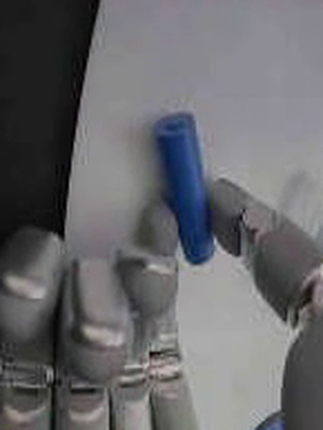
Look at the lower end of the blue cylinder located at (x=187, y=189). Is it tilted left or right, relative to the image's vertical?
Right
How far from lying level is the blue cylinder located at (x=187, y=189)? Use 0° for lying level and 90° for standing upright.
5 deg
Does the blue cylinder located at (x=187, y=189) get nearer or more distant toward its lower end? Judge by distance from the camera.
More distant
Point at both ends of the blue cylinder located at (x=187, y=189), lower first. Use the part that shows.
(x=201, y=263) and (x=172, y=115)
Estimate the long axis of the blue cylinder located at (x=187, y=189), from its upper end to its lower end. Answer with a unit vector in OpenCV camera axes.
(0.25, 0.72, 0.65)
